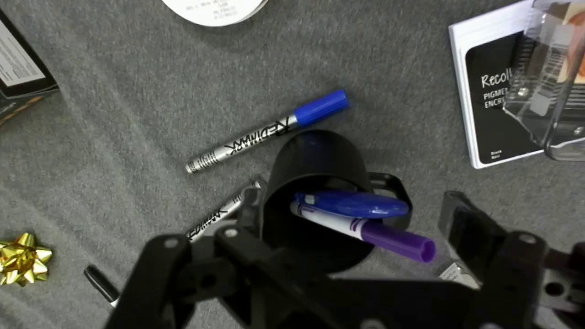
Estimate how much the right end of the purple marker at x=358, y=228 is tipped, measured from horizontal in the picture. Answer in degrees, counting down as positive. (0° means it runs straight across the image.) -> 18
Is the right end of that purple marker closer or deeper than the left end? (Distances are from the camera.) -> Closer
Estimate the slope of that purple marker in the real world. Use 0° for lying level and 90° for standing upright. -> 49°
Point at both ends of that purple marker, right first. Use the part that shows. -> x=434, y=253 and x=290, y=206
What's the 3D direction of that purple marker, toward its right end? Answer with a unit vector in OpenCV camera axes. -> [0.51, 0.05, -0.86]
